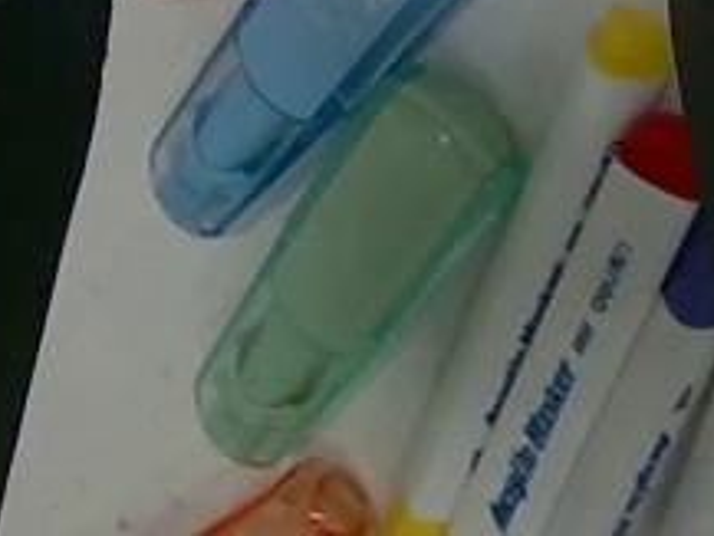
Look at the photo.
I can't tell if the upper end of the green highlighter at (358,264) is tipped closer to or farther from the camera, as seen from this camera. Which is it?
Closer
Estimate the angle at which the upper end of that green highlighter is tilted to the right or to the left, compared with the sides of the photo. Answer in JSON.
{"direction": "right", "degrees": 37}
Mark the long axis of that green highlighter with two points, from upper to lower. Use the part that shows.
(484,96) and (219,447)
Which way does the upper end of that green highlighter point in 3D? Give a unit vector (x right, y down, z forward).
[0.46, -0.57, -0.68]
